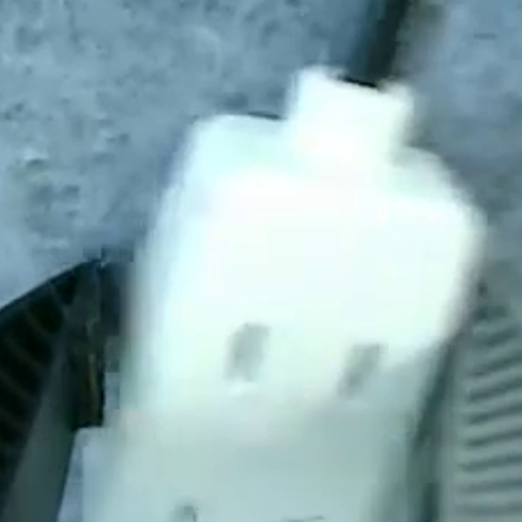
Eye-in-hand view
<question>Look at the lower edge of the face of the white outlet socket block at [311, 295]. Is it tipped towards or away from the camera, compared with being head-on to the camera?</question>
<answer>away from the camera</answer>
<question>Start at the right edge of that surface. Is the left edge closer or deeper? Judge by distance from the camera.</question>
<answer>closer</answer>
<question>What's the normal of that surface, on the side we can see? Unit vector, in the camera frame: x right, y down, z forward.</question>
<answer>(0.08, 0.52, -0.85)</answer>
